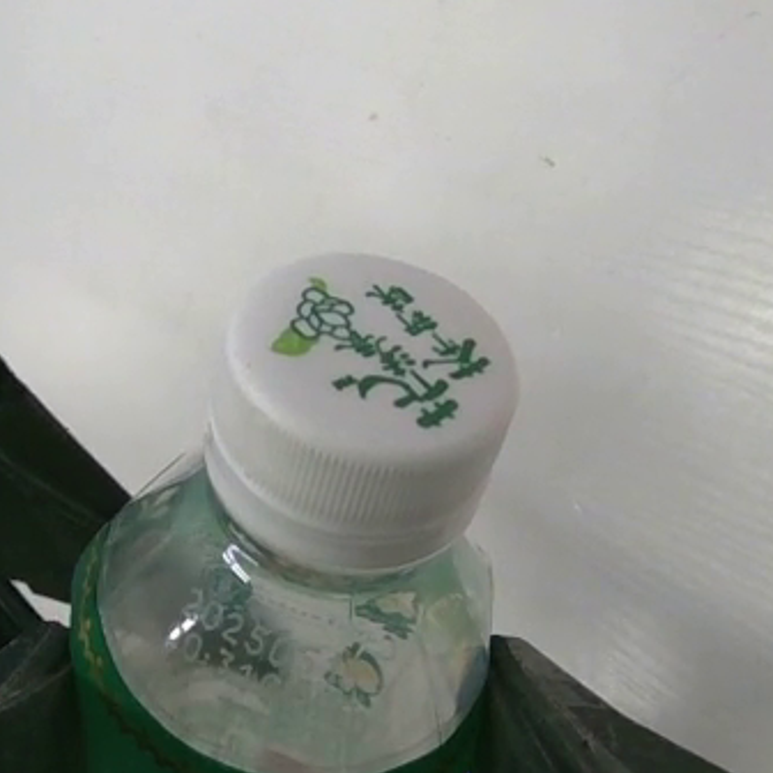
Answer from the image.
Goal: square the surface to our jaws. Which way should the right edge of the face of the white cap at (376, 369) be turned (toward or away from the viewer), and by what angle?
turn it 4 degrees toward the viewer
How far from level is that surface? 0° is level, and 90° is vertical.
57 degrees
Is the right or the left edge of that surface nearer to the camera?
left
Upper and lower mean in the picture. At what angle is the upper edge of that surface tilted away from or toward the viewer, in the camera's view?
45 degrees away
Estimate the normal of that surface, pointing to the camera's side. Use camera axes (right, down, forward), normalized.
x=0.15, y=-0.69, z=-0.71
